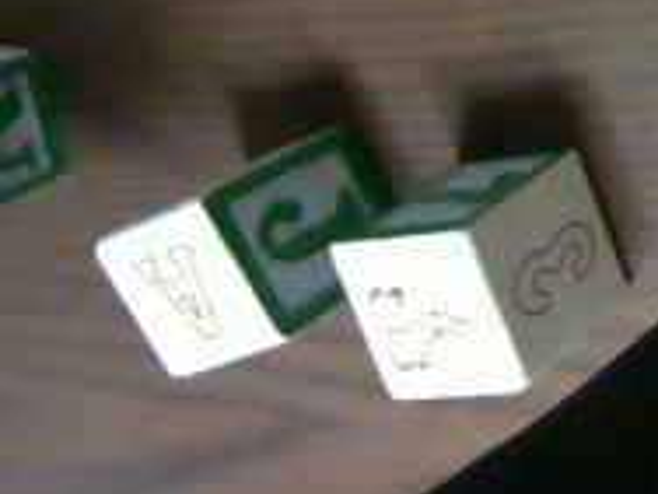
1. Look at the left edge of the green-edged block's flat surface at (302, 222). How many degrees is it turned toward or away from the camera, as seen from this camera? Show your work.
Normal (right, down, forward): (0.57, -0.18, -0.80)
Result: 35 degrees toward
